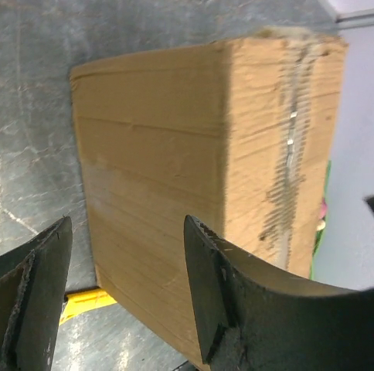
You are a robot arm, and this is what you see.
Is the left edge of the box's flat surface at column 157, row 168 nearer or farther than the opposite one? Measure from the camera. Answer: Farther.
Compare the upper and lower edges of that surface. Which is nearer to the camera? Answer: Upper.
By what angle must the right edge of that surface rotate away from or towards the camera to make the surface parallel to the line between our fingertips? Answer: Turn it away from the camera by 53°.
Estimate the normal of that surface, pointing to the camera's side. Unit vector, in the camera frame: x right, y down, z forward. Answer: x=-0.68, y=0.27, z=-0.68
